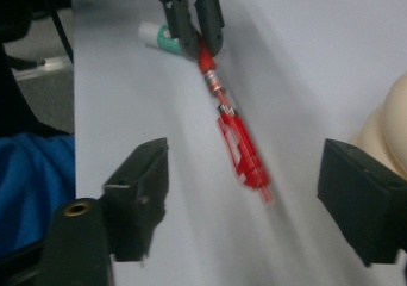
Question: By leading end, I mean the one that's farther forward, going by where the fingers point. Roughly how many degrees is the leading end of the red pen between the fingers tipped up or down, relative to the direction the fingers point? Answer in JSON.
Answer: {"direction": "up", "degrees": 40}

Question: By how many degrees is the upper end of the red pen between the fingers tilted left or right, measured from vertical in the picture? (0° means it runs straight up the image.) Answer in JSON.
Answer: {"direction": "left", "degrees": 23}

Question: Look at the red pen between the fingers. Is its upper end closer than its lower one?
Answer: No

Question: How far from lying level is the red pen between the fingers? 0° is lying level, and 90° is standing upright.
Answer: 1°

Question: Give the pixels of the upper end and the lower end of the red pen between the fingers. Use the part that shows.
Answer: (x=195, y=39) and (x=265, y=204)

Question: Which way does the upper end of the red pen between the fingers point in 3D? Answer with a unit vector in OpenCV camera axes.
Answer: [-0.27, -0.81, 0.52]

